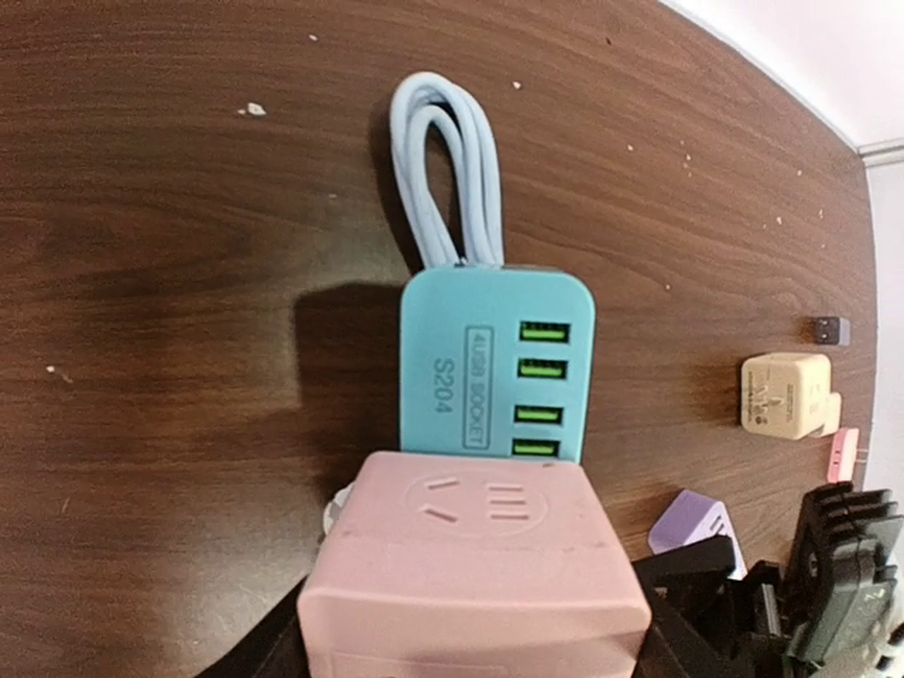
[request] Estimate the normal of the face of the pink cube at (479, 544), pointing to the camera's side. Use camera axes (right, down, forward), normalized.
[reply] x=0.06, y=-0.98, z=-0.18
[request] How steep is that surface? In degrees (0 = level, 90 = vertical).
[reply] 80 deg
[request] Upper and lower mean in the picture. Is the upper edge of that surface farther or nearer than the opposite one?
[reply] farther
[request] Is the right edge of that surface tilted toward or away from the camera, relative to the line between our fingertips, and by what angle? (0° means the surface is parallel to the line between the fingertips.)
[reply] 3 deg away from the camera
